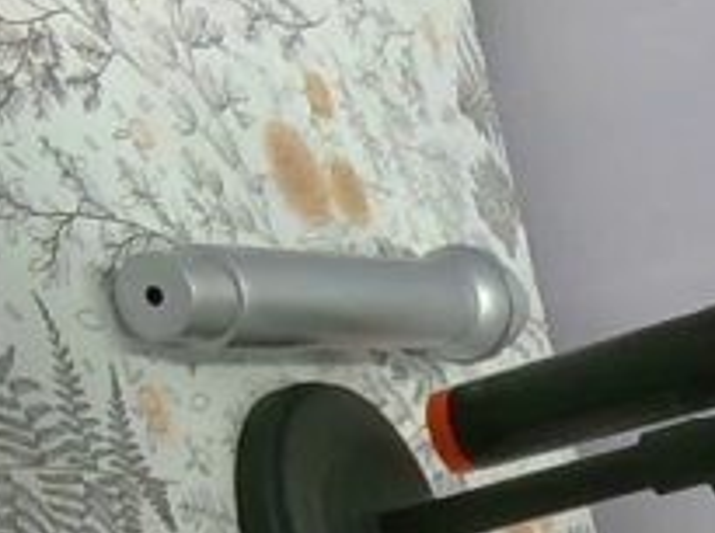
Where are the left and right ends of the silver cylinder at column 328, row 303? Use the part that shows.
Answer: column 113, row 297 and column 525, row 307
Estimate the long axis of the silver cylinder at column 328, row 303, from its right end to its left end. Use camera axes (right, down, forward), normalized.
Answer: (-0.49, -0.02, -0.87)
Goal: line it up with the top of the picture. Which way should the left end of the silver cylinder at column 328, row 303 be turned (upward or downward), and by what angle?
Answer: turn it 1 degree down
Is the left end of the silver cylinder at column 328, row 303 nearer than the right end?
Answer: yes
